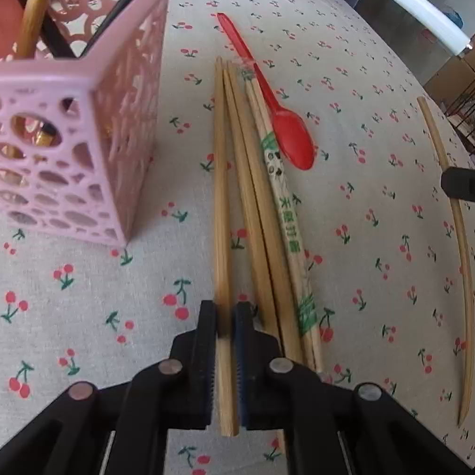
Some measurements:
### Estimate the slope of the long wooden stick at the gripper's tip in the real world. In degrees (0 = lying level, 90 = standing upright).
0 degrees.

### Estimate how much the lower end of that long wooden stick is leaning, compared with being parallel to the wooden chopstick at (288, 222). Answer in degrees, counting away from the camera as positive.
-2

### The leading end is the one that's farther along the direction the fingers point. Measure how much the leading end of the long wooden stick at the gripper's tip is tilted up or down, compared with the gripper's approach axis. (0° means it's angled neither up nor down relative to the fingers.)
Up by 54 degrees.

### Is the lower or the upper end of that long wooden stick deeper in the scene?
Upper.

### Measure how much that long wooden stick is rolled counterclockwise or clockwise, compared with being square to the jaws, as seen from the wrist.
Counterclockwise by 2 degrees.

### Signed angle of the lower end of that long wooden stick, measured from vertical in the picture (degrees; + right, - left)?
1

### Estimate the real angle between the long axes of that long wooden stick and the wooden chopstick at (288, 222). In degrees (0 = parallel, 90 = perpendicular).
7 degrees.

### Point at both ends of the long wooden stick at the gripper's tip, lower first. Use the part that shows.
(226, 436) and (218, 57)

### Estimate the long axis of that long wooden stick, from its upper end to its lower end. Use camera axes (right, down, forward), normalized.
x=0.04, y=0.94, z=-0.35

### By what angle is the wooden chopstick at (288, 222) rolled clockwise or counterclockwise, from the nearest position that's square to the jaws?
Counterclockwise by 10 degrees.

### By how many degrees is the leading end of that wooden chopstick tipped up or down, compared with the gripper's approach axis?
Up by 56 degrees.

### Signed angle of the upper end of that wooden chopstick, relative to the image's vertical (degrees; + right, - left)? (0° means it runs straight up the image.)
-13

